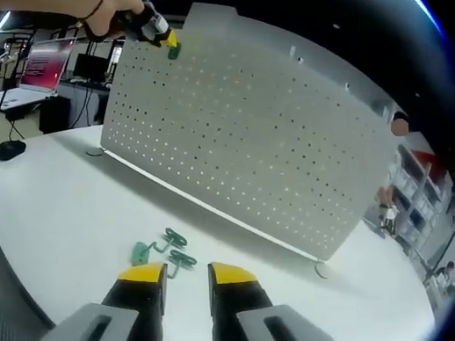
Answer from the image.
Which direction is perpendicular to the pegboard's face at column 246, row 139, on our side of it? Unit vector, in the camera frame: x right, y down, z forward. x=-0.20, y=0.27, z=-0.94
